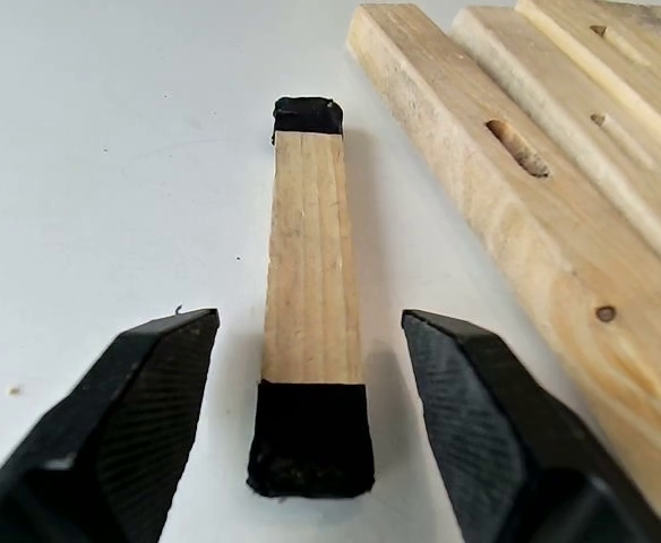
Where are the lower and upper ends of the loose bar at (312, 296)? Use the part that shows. (316, 497) and (308, 97)
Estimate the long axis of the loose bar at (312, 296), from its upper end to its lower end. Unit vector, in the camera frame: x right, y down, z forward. [0.05, 0.83, -0.55]
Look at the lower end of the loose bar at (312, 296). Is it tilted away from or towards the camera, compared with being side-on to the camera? towards the camera
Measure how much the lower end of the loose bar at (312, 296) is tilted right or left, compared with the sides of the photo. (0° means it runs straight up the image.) right by 1 deg
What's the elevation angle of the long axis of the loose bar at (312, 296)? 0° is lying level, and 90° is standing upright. 1 deg
